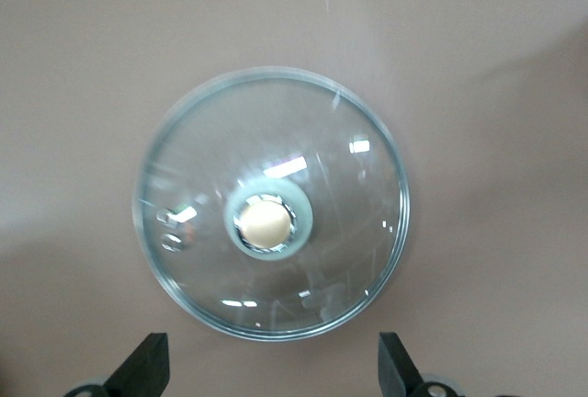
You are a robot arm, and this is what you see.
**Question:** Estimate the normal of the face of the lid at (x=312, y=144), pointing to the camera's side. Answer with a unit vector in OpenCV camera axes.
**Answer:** x=-0.01, y=0.09, z=-1.00

